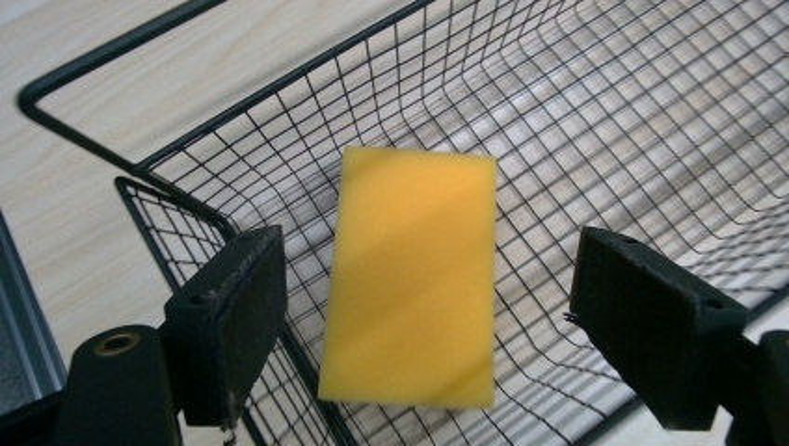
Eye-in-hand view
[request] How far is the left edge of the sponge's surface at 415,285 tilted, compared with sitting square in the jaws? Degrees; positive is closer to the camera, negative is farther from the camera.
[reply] -1
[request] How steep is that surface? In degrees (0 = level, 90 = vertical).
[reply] 1 deg
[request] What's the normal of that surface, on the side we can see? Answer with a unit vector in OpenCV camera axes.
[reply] (-0.01, -0.22, -0.97)
